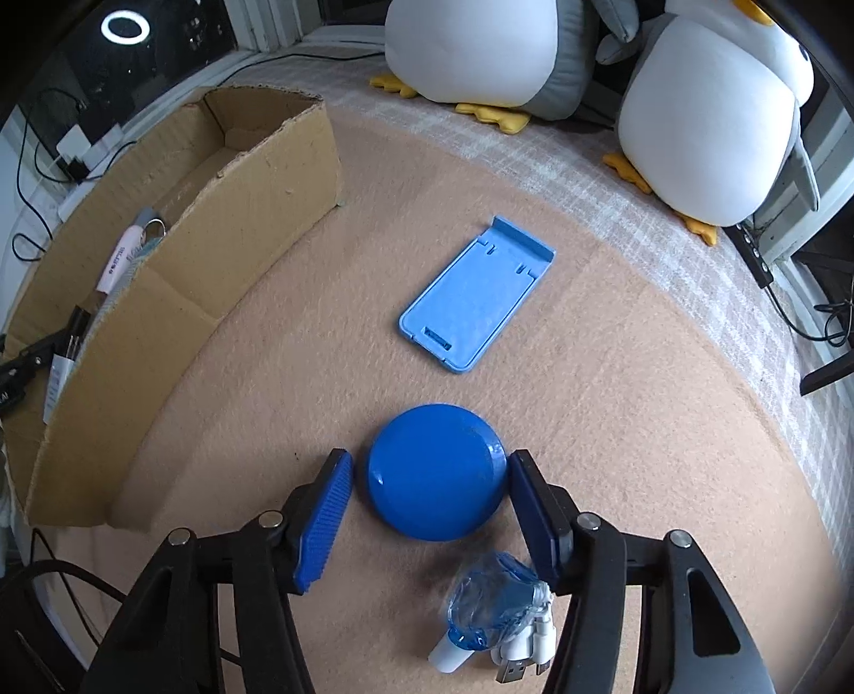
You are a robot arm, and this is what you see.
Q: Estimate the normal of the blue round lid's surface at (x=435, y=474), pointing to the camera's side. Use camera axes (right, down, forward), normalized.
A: (-0.01, -0.35, -0.94)
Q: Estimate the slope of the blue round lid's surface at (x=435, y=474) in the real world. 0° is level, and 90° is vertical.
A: 1 degree
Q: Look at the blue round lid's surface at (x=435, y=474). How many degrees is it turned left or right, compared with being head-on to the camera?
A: right by 1 degree
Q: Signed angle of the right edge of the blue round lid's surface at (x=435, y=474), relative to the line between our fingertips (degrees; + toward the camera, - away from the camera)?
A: 0
